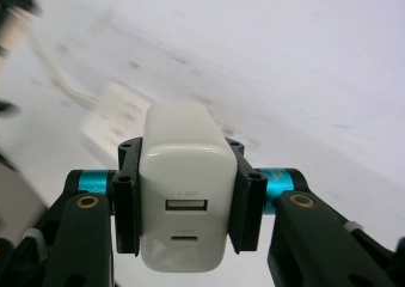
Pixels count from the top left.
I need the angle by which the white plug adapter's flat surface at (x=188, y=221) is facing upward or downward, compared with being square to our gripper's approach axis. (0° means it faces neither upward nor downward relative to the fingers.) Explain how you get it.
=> Normal (right, down, forward): [0.15, 0.34, -0.93]
Fingers: [-0.19, -0.30, 0.94]
Result: 3° down
